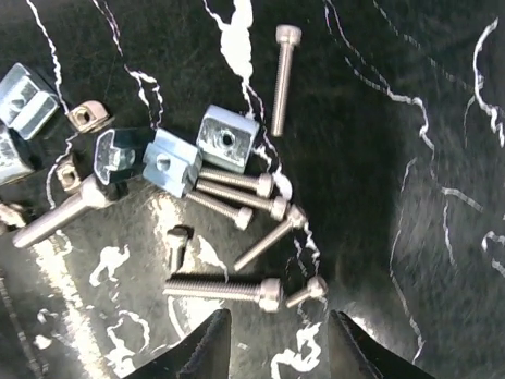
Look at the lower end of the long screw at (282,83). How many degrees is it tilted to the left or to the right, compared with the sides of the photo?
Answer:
7° left
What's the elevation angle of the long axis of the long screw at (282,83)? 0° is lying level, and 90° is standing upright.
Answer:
3°
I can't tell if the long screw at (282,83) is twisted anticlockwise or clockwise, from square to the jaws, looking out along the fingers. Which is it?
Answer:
clockwise
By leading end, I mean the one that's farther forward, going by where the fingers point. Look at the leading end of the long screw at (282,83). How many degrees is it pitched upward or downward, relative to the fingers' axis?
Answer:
62° up
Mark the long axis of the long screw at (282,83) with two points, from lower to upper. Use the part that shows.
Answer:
(276,136) and (289,25)
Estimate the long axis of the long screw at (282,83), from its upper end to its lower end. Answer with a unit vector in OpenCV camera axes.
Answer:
x=-0.10, y=0.97, z=0.21
